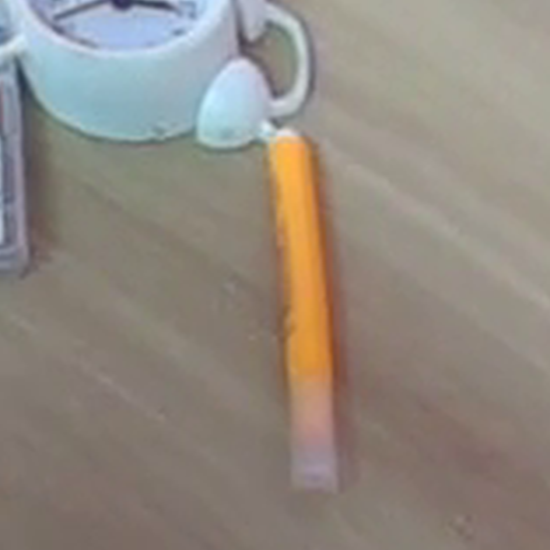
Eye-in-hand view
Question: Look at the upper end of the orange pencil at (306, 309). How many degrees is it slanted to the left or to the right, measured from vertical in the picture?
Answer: 4° to the left

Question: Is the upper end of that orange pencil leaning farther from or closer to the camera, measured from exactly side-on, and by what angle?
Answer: 32° farther from the camera

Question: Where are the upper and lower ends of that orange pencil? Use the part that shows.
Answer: (288, 131) and (315, 489)

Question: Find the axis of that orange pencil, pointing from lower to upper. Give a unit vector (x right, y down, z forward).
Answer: [-0.02, -0.84, 0.54]

